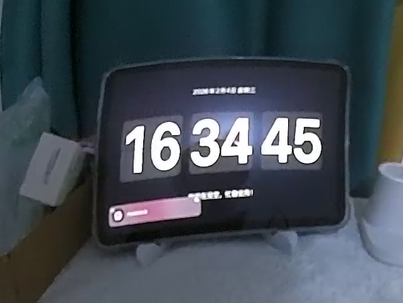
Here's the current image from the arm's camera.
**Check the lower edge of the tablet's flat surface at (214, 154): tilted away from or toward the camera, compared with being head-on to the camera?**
toward

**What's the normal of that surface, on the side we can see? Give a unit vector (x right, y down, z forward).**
(-0.04, -0.21, -0.98)

